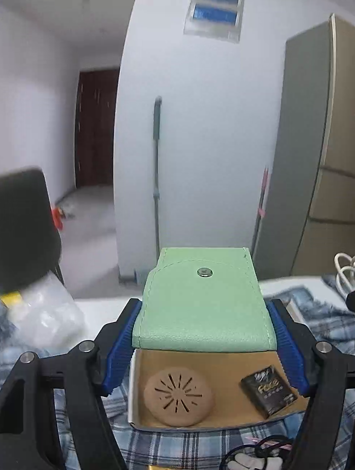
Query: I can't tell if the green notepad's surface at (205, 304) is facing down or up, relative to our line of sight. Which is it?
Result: Up.
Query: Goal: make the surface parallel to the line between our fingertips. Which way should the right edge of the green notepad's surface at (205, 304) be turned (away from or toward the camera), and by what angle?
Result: Turn it 1° toward the camera.
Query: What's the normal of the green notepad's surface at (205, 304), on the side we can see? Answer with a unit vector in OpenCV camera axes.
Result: [-0.03, -0.89, -0.46]
